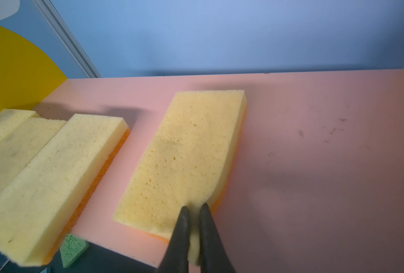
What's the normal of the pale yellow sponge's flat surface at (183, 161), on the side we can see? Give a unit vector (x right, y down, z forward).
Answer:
(-0.18, -0.58, -0.80)
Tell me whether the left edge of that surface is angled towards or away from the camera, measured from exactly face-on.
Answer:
away from the camera
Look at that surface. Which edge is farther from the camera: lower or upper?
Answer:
the upper edge
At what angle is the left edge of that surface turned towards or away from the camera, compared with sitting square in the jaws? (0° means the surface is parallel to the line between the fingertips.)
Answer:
away from the camera by 14°
